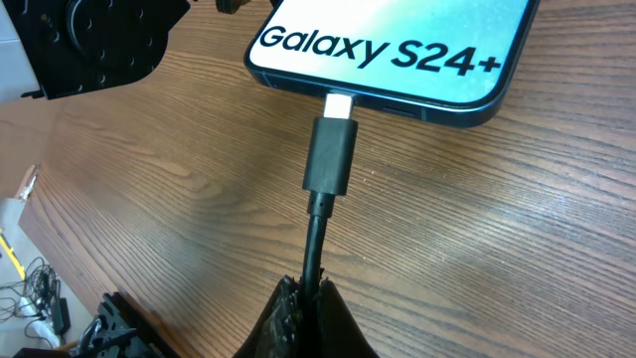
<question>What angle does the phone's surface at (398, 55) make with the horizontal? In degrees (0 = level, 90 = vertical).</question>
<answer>15°</answer>
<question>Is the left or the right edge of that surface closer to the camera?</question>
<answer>the right edge</answer>
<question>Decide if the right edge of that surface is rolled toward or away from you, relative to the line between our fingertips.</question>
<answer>toward me</answer>
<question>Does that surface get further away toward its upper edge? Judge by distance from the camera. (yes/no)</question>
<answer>yes</answer>
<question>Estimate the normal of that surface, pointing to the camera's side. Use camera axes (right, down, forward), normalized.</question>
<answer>(-0.31, -0.39, -0.87)</answer>
